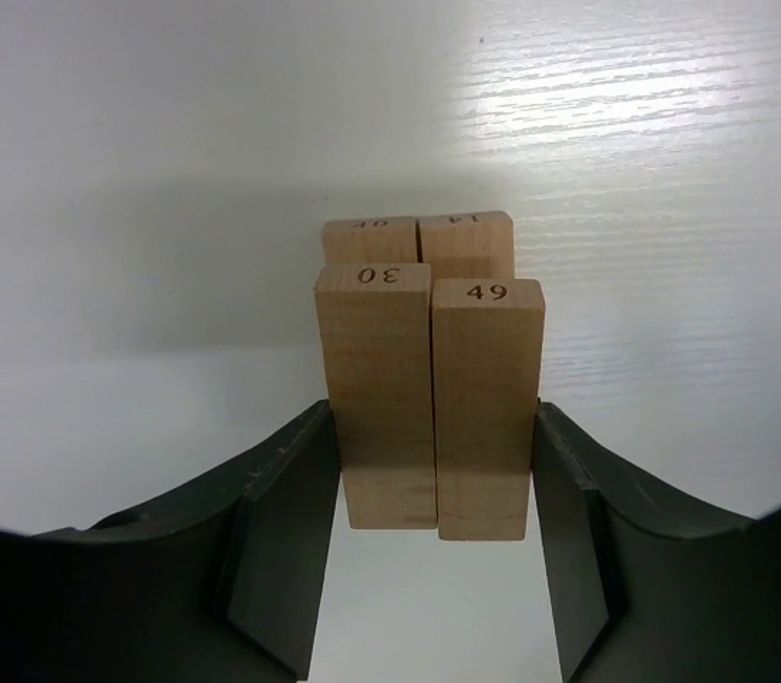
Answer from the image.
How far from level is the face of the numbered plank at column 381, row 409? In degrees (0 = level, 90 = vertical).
8 degrees

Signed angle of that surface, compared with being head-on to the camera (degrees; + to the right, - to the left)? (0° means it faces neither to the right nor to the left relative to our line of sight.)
-9

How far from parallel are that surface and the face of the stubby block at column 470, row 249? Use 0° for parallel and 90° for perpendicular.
12 degrees

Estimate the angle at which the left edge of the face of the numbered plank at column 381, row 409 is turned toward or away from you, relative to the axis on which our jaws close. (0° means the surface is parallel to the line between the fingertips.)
1 degree away from me

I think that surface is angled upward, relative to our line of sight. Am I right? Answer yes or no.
no

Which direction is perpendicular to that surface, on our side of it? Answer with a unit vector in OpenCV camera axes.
[-0.11, 0.51, -0.85]

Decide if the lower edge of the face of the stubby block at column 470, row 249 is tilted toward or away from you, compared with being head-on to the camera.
away from me

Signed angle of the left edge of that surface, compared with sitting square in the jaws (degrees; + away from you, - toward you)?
-7

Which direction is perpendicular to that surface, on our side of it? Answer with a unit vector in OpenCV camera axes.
[0.01, 0.35, -0.94]

